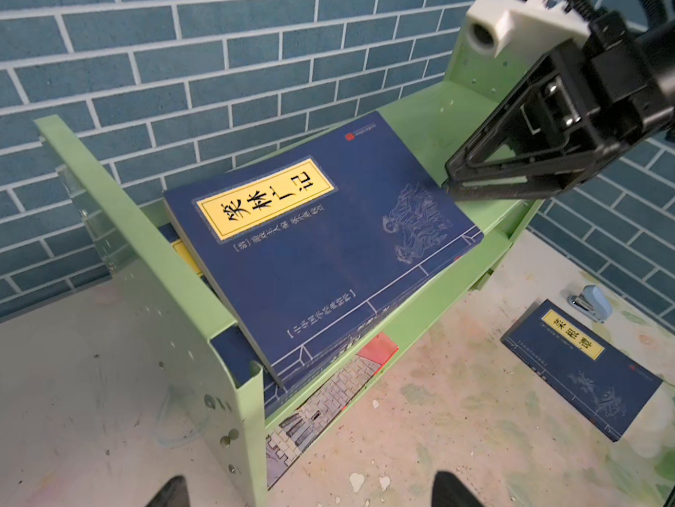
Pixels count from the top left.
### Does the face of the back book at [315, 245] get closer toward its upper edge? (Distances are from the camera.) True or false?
False

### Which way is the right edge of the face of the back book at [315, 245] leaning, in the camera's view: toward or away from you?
Away from me

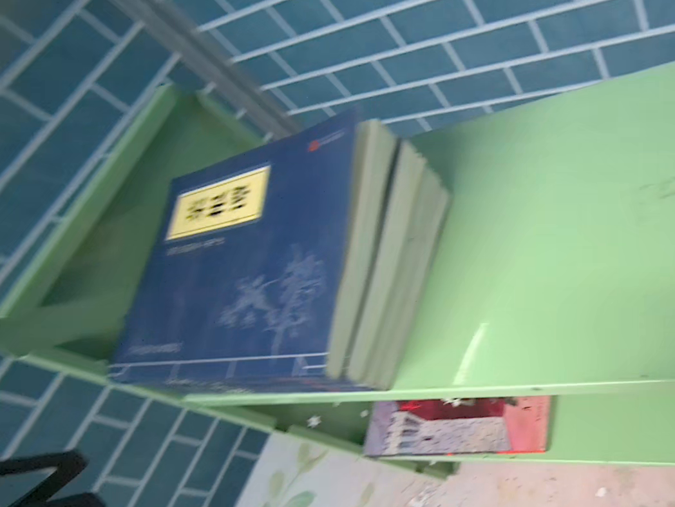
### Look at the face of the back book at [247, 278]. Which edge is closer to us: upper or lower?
The lower edge

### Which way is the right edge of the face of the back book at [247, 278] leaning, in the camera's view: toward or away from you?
Toward me

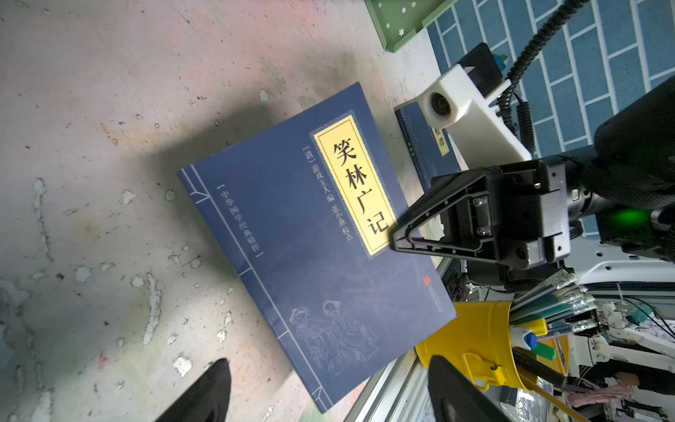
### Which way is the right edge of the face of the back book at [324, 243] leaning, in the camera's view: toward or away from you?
Away from me

